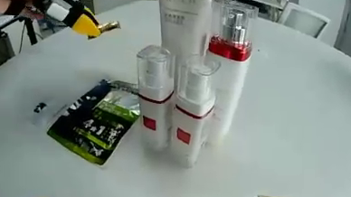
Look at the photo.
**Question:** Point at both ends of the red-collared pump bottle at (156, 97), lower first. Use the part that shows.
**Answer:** (156, 150) and (156, 45)

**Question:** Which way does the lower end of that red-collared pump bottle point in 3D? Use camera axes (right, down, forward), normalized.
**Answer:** x=-0.06, y=0.86, z=0.51

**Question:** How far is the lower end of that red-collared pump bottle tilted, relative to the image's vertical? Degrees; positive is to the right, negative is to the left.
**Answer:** 0

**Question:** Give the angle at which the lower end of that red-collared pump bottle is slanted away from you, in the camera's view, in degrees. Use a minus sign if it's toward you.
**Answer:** 33

